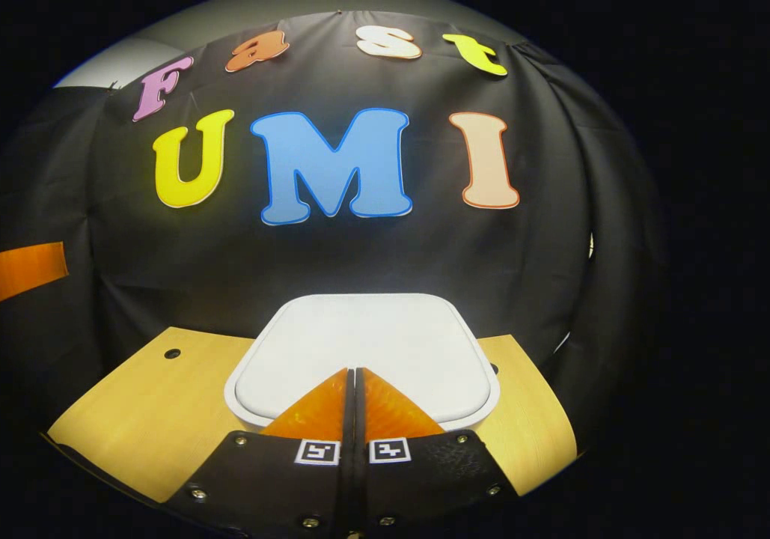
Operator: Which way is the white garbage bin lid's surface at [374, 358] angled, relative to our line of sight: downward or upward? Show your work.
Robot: Normal (right, down, forward): x=0.03, y=-0.94, z=-0.34
Result: up
